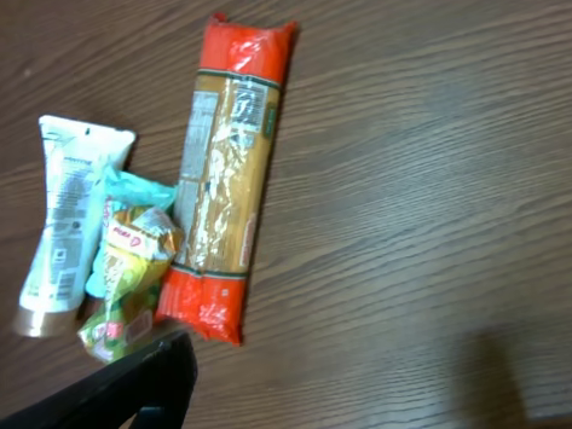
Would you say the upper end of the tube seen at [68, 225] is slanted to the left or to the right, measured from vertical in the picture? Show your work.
Ends: upper [88, 121]; lower [46, 336]
Result: Right.

